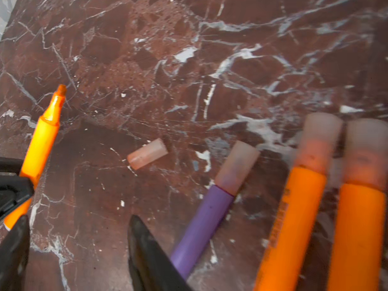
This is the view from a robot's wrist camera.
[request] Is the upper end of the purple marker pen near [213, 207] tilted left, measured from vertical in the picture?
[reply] no
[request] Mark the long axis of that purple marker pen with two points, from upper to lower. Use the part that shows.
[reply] [249, 145] and [176, 271]
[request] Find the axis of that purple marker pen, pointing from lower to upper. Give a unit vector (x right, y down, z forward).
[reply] [0.50, -0.86, 0.10]
